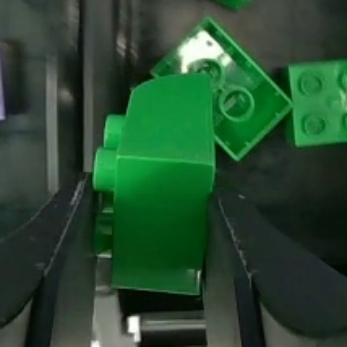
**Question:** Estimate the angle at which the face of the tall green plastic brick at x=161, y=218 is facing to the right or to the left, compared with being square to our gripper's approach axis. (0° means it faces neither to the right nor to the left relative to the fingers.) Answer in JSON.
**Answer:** {"direction": "left", "degrees": 5}

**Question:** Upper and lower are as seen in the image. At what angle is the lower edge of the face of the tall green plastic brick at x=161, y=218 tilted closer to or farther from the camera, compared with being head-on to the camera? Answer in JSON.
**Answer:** {"direction": "farther", "degrees": 22}

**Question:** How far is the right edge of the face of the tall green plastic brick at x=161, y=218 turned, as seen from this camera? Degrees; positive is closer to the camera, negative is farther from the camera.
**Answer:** 4

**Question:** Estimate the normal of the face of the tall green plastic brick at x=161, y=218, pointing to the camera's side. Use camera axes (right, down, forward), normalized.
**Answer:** (-0.05, 0.31, -0.95)

